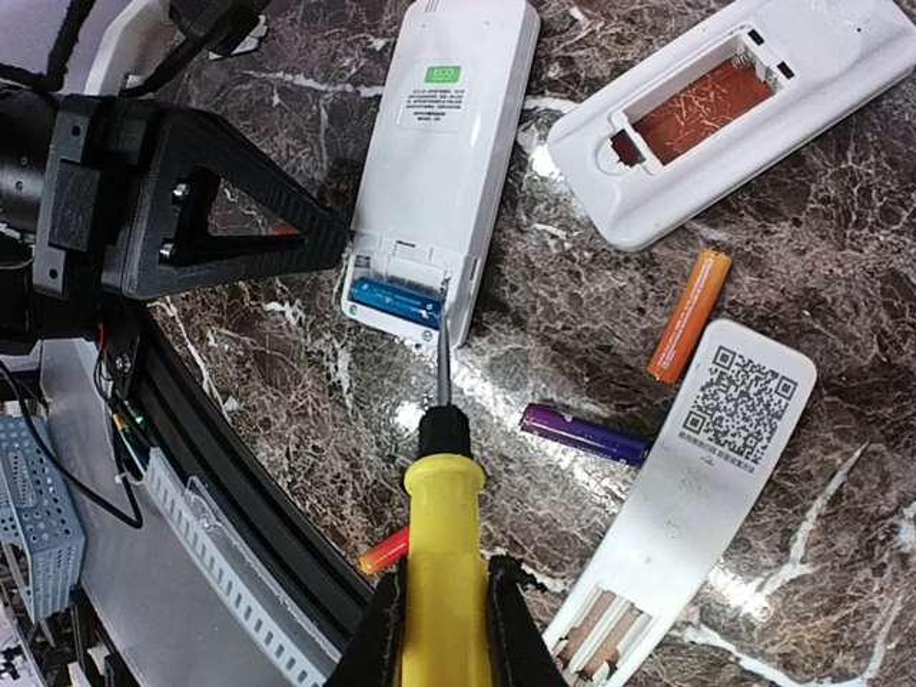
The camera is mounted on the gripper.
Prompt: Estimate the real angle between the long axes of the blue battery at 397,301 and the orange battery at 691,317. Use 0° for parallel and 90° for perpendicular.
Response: 81°.

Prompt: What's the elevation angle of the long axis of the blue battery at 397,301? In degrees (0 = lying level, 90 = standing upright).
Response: 2°.

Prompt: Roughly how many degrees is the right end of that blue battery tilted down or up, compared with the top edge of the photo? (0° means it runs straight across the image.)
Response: Down by 18°.

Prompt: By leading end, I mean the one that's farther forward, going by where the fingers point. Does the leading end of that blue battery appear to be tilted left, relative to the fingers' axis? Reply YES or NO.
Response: YES

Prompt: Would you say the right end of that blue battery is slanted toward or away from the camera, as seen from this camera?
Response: Toward the camera.

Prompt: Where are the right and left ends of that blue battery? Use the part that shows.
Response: 442,316 and 352,287

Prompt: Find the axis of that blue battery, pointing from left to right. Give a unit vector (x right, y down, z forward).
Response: x=0.86, y=0.30, z=-0.42

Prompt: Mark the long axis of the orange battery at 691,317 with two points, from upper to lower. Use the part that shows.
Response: 719,252 and 660,380

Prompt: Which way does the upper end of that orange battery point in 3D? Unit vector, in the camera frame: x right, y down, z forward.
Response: x=0.38, y=-0.89, z=-0.25

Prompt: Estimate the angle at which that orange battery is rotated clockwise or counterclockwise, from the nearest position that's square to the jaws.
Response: Clockwise by 22°.

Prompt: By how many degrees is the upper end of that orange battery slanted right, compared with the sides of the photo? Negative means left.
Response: 25

